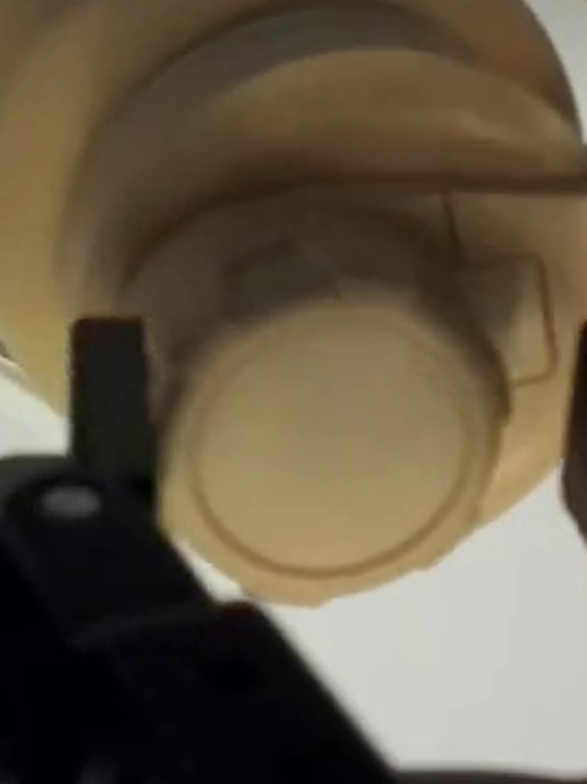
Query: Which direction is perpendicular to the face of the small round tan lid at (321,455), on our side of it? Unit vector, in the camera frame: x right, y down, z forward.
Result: (0.22, 0.43, -0.88)
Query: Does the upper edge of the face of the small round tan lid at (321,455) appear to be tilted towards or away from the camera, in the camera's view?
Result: Towards.
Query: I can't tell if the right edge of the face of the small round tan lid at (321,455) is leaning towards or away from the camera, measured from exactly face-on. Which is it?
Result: Away.
